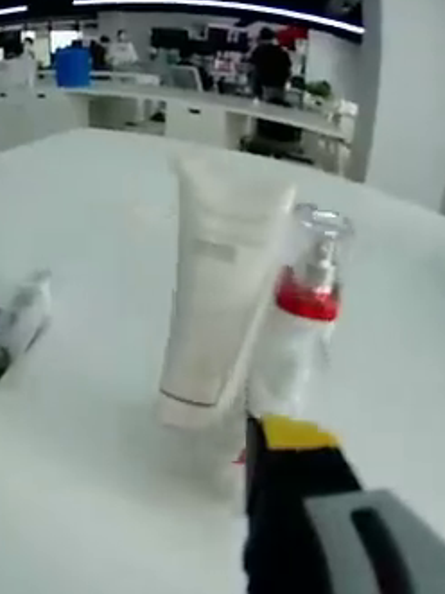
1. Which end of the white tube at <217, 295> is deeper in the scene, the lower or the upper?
The lower end.
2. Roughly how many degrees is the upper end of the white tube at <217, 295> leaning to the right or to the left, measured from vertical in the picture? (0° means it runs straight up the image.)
To the right by 13°.
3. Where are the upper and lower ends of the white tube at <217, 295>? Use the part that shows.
<241, 160> and <180, 426>
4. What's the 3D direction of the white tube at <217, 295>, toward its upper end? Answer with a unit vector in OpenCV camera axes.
(0.20, -0.85, -0.48)
